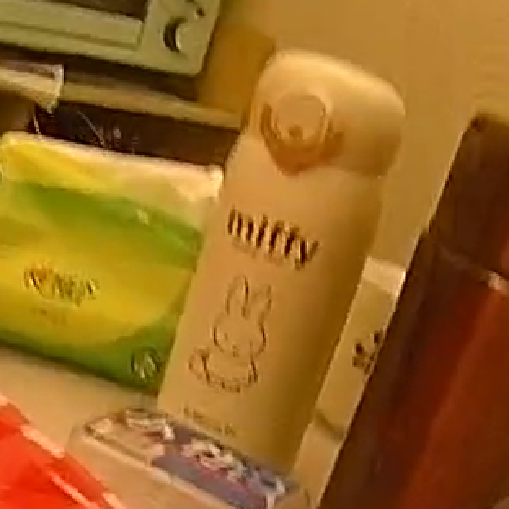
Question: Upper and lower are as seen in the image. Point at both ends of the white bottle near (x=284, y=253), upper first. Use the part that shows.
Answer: (x=342, y=61) and (x=224, y=447)

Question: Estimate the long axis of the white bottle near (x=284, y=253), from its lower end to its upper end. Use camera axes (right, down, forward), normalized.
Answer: (0.28, -0.93, -0.23)

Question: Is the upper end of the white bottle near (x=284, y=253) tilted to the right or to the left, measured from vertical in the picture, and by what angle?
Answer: right by 17 deg

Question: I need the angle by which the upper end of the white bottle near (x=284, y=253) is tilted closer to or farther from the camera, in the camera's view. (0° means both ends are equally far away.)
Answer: closer by 13 deg

